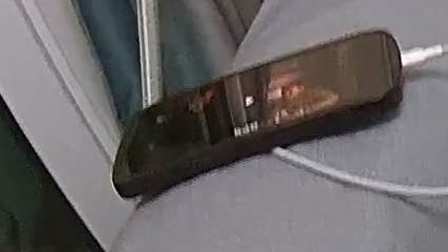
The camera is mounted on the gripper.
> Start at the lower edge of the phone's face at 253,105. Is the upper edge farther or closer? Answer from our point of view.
Farther.
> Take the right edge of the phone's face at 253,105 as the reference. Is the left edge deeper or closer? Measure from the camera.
Deeper.
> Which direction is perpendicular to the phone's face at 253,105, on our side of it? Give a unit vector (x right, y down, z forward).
[-0.37, -0.78, -0.50]
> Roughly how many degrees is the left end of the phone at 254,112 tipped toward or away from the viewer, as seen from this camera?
Away by 11 degrees.
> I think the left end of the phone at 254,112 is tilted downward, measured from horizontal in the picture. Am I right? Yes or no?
Yes.
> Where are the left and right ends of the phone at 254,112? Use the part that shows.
109,169 and 403,63
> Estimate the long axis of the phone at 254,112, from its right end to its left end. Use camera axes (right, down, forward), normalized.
[-0.93, 0.30, 0.22]
